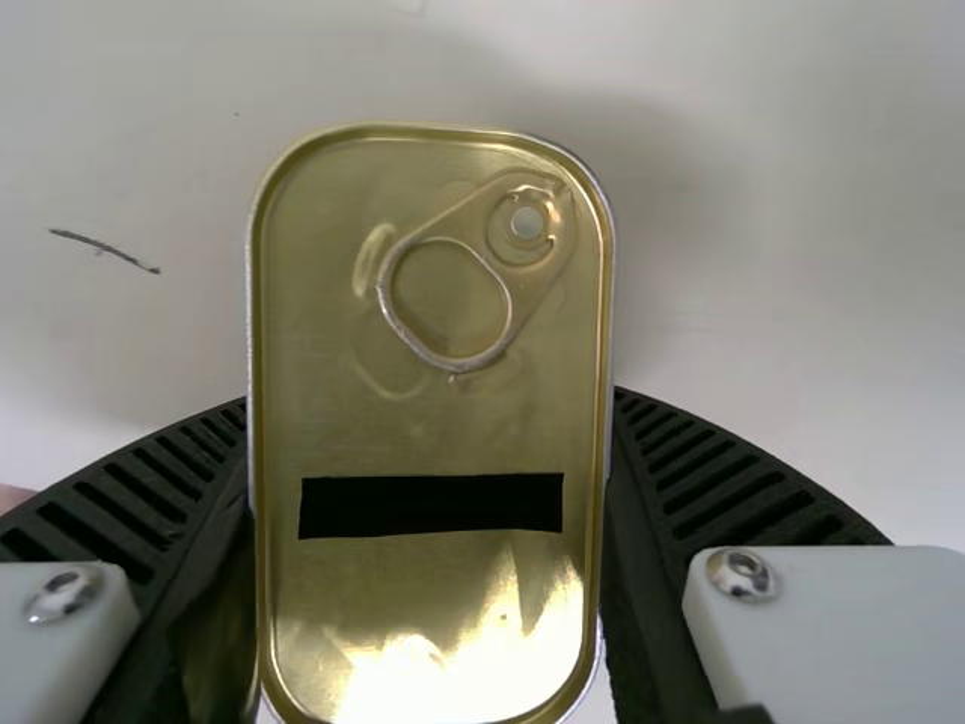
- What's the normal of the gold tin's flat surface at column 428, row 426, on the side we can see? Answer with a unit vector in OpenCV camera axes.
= x=0.12, y=0.04, z=-0.99
